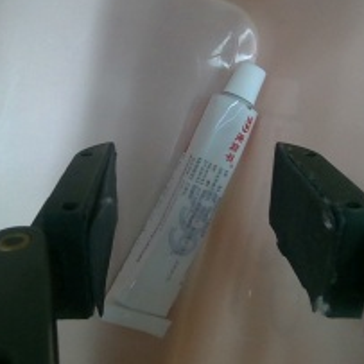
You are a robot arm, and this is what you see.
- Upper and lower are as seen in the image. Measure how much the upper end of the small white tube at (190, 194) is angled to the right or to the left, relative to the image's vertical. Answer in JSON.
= {"direction": "right", "degrees": 26}
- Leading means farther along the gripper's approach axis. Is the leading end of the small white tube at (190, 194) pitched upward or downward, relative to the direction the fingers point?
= Up
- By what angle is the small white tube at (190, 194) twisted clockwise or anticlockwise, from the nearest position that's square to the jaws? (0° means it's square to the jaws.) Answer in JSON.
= {"direction": "clockwise", "degrees": 27}
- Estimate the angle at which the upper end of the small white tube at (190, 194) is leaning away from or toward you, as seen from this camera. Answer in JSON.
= {"direction": "toward", "degrees": 6}
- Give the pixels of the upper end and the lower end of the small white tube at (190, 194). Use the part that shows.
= (255, 65) and (123, 330)
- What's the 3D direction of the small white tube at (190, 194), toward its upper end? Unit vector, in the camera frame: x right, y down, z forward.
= (0.44, -0.89, -0.07)
